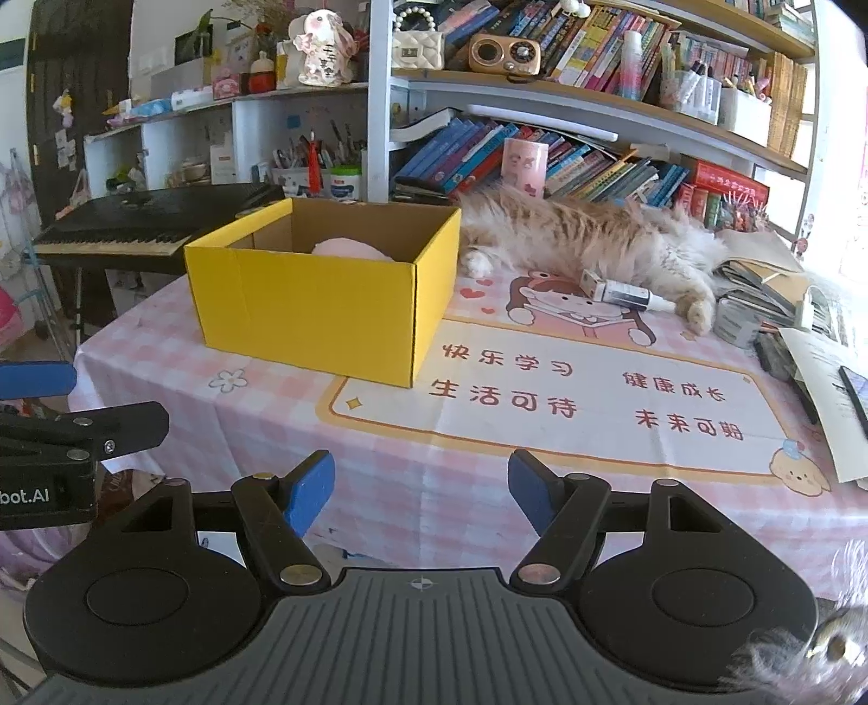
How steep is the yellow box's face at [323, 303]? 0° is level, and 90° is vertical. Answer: 90°
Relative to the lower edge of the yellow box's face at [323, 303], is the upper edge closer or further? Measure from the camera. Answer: closer
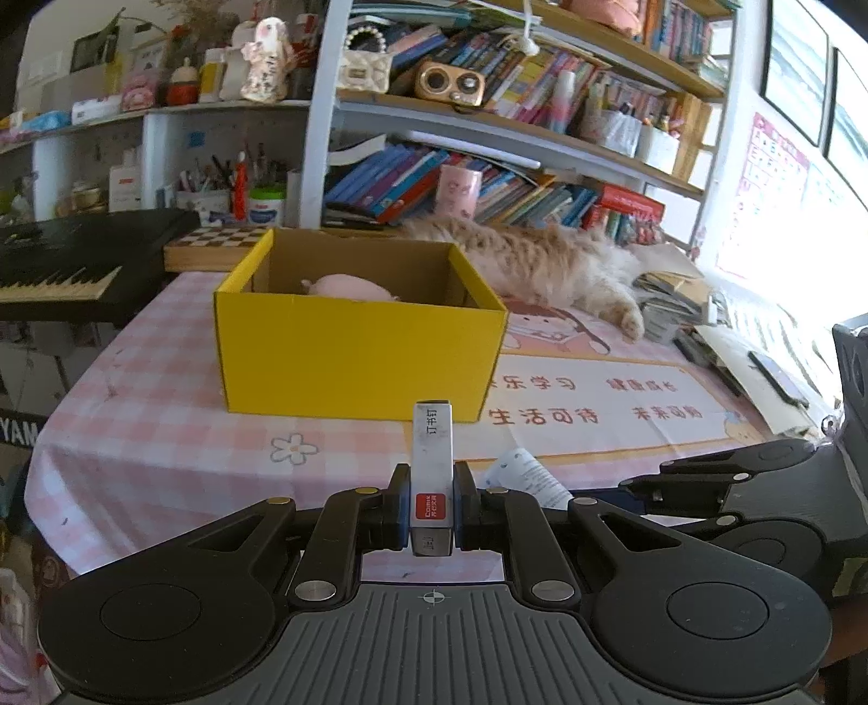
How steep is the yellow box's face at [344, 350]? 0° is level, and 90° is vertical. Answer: 90°
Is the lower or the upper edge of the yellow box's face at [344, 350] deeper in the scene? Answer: lower
